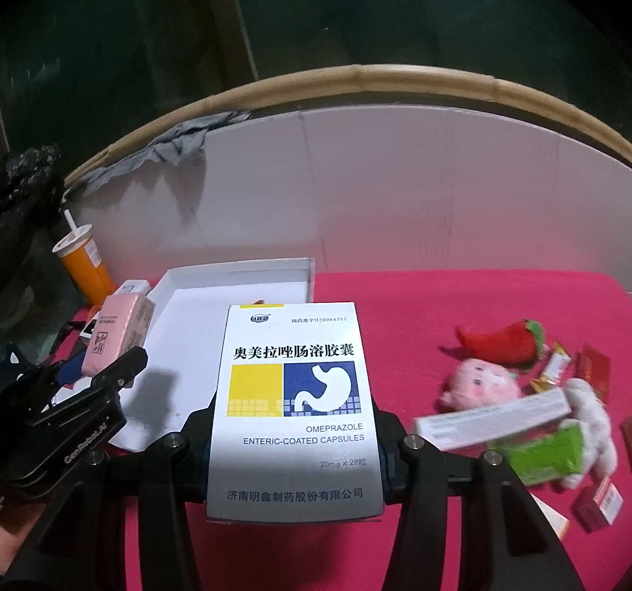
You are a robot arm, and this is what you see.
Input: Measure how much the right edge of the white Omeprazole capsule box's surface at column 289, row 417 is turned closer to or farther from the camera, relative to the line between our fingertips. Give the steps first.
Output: Normal (right, down, forward): x=0.03, y=-0.70, z=-0.71
Line between the fingertips: x=1.00, y=0.01, z=0.09
Result: Closer by 2 deg.
